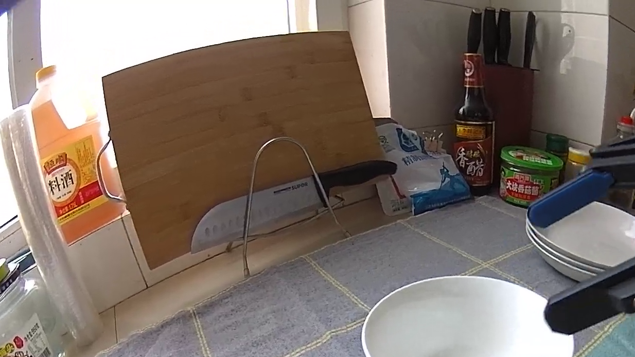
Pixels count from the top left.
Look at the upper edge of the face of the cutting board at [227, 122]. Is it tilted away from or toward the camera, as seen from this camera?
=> away
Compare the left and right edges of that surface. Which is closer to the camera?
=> left
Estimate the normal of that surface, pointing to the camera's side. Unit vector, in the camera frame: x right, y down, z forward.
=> (0.44, -0.16, -0.88)
